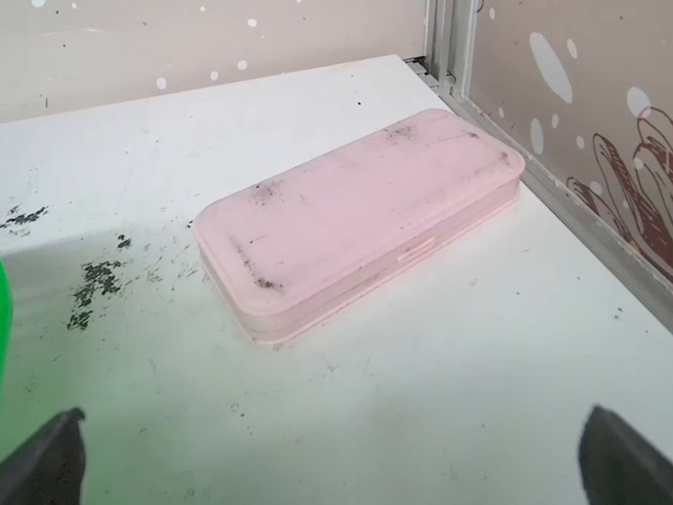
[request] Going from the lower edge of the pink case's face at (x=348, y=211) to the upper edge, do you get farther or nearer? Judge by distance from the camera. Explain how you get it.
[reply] Normal (right, down, forward): x=-0.03, y=-0.70, z=-0.71
Result: Farther.
